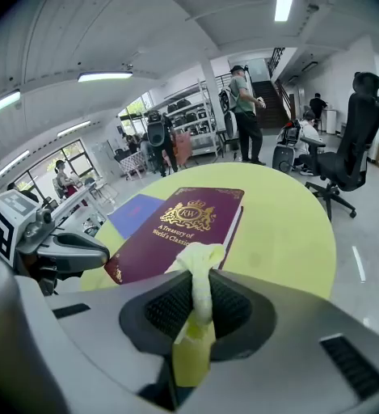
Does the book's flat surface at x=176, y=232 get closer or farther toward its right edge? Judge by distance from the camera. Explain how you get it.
Normal (right, down, forward): (-0.31, -0.77, -0.56)
Result: Closer
